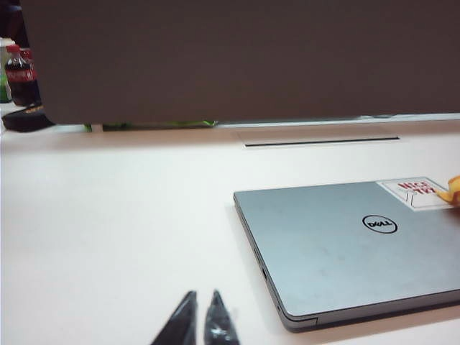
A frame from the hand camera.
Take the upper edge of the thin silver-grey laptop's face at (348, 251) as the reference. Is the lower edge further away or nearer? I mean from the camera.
nearer
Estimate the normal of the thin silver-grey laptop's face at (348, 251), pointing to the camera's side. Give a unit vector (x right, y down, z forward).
x=0.02, y=-0.91, z=-0.42
